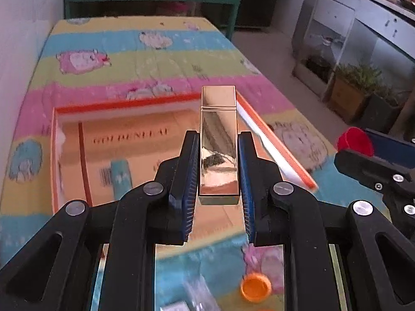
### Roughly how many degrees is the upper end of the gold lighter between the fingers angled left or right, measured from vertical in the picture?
1° left

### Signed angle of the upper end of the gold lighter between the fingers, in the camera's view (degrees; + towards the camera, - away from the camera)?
-28

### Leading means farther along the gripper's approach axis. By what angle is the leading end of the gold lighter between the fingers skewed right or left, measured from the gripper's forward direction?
1° left

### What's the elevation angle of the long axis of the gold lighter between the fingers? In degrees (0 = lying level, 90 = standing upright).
18°

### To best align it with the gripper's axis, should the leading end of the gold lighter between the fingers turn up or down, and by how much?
turn it 32° down

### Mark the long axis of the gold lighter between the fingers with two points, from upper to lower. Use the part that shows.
(217, 85) and (220, 204)

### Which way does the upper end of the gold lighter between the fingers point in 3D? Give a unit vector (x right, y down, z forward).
(0.00, -0.91, 0.40)

